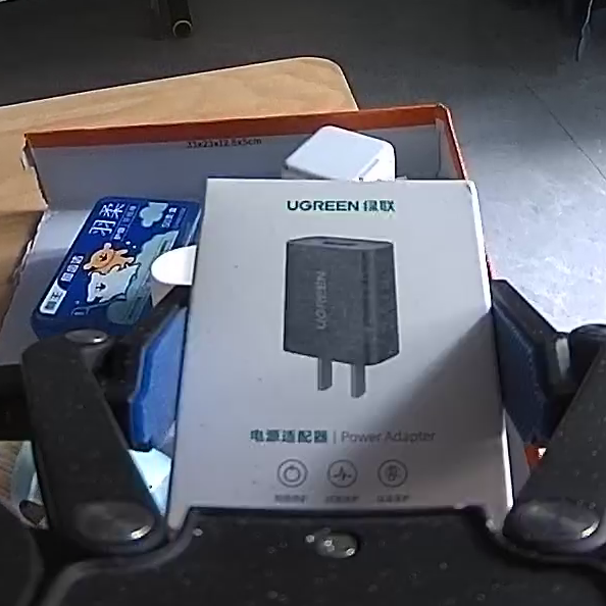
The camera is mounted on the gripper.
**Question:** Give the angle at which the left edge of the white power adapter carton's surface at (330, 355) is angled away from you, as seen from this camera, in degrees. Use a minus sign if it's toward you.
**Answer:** 1

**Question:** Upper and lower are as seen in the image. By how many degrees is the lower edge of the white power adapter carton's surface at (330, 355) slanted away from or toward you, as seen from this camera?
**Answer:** Toward me by 26 deg.

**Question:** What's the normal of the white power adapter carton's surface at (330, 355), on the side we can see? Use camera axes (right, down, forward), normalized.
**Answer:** x=-0.05, y=-0.50, z=-0.86

